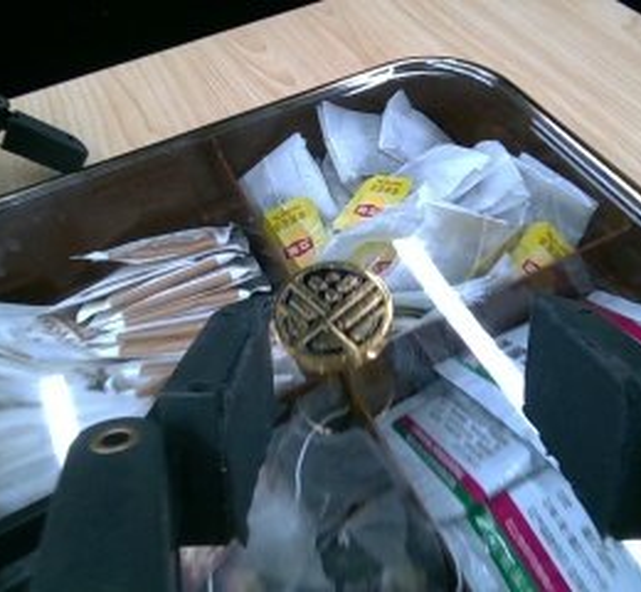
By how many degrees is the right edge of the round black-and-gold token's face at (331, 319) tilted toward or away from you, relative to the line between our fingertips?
toward me by 6°
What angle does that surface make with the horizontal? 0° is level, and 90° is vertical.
3°
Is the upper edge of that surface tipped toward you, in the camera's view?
no
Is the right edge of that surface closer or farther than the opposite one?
closer
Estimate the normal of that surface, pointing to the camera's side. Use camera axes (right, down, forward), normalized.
x=-0.15, y=-0.56, z=-0.82
